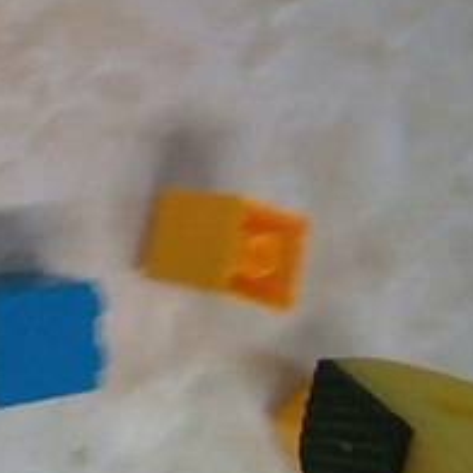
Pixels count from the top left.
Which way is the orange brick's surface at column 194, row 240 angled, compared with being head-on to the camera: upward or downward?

Up.

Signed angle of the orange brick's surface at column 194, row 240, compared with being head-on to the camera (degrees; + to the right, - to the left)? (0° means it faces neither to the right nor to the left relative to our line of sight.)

-46

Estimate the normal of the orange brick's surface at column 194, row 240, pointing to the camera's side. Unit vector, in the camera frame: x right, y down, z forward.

(-0.68, -0.17, -0.71)

